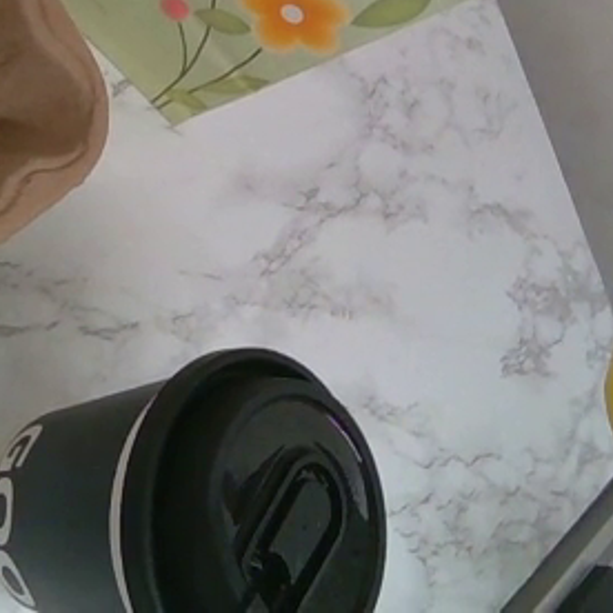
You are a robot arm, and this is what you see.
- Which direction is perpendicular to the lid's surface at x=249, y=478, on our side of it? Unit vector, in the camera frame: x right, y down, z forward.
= x=0.74, y=-0.20, z=-0.64
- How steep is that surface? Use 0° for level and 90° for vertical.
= 3 degrees
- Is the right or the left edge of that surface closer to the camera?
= the left edge
